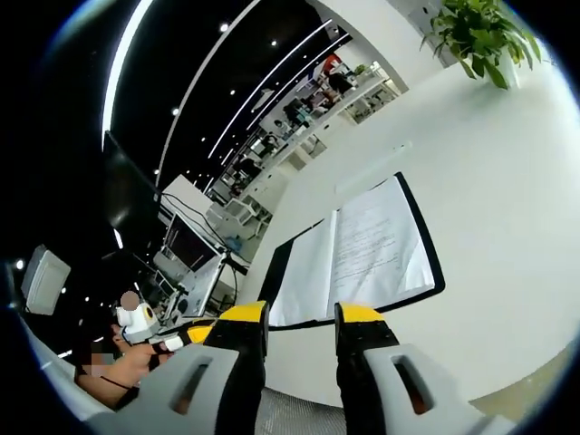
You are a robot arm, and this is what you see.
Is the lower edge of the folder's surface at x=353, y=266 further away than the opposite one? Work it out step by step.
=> Normal (right, down, forward): [-0.74, -0.61, -0.29]
Result: nope
